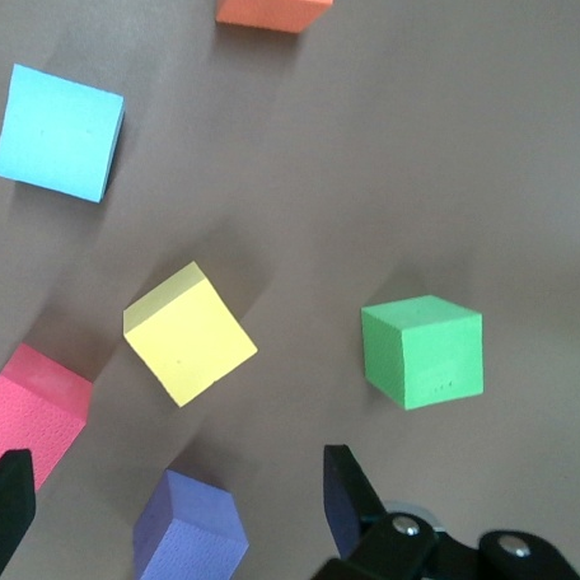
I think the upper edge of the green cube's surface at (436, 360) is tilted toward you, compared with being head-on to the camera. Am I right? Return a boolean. True
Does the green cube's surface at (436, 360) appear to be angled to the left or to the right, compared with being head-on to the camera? To the right
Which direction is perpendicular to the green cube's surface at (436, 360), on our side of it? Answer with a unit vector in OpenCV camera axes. (0.29, 0.22, -0.93)
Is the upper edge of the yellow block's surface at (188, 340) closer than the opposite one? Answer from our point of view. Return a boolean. True
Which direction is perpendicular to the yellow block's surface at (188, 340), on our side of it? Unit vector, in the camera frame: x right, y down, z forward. (0.30, 0.23, -0.93)
